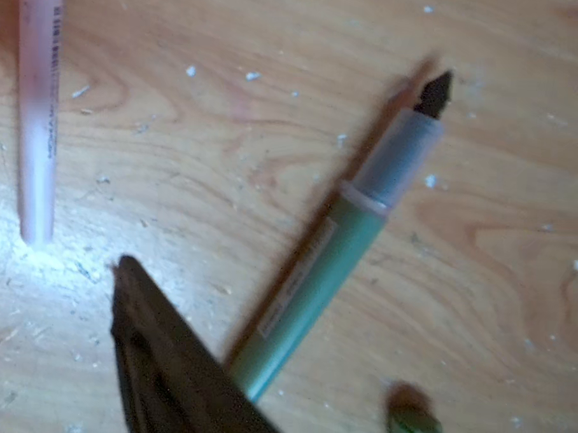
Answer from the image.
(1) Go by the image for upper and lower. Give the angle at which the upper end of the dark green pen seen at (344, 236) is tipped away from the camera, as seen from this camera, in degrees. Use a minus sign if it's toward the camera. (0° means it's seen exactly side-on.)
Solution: -12
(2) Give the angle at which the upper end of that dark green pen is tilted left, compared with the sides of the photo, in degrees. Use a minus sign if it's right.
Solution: -34
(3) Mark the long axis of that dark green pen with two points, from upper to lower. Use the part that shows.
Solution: (453, 73) and (240, 389)
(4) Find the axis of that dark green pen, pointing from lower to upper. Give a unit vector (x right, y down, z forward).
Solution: x=0.53, y=-0.82, z=-0.21
